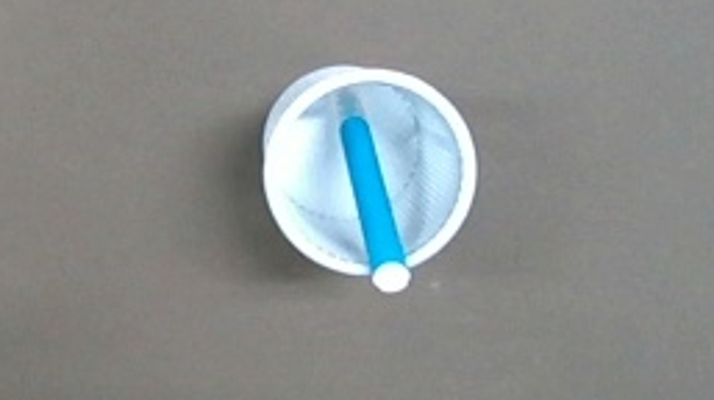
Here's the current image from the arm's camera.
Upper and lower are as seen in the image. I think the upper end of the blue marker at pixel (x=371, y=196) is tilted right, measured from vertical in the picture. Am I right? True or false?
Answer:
false
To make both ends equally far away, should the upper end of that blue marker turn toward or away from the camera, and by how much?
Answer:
turn it 44° toward the camera
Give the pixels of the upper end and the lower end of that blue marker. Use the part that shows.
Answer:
(x=347, y=101) and (x=395, y=292)
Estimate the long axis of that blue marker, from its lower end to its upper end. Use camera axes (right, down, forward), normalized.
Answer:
x=-0.16, y=-0.70, z=0.69
